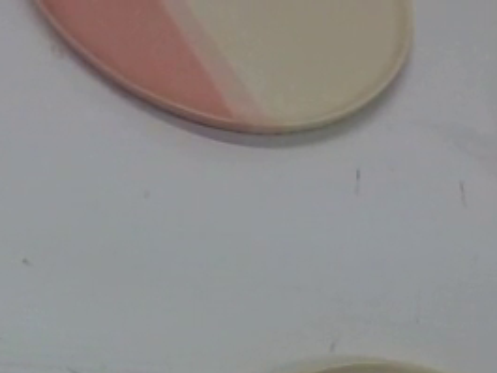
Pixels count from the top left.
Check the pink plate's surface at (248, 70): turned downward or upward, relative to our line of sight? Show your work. Normal (right, down, forward): [0.15, -0.55, -0.82]
Result: up
